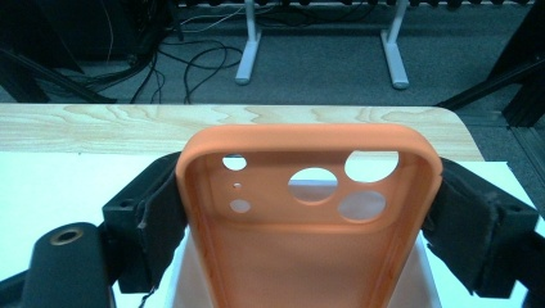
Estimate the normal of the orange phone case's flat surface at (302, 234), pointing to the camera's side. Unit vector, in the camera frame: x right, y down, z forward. (-0.05, 0.47, -0.88)
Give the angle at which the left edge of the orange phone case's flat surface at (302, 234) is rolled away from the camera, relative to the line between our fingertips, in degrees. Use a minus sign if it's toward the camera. 3
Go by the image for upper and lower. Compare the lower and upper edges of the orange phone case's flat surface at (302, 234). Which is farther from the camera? lower
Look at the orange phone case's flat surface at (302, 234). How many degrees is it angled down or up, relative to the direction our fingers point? down by 10°
